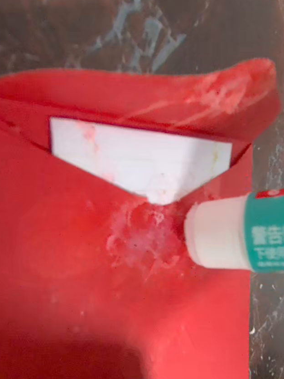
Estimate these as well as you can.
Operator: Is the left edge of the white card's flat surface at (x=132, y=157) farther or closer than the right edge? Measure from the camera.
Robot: Closer
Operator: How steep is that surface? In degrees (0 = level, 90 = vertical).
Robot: 5 deg
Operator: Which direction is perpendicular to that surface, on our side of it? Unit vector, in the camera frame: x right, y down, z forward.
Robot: (0.61, 0.04, -0.79)
